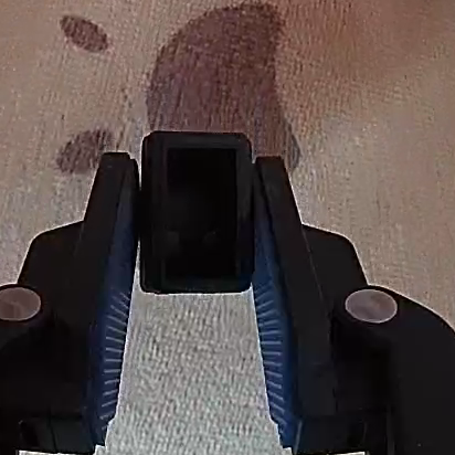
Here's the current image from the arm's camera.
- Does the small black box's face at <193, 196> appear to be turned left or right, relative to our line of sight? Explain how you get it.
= Normal (right, down, forward): (0.23, 0.06, -0.97)
Result: Right.
